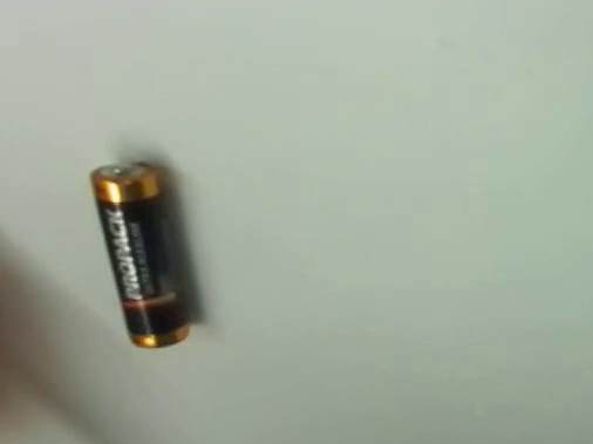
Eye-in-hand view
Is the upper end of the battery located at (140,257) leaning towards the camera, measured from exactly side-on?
Yes
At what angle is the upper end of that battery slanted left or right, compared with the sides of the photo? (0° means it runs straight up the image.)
Left by 12 degrees
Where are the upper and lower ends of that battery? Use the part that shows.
(119,164) and (160,347)
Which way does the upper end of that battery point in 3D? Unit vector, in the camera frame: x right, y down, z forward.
x=-0.08, y=-0.94, z=-0.32
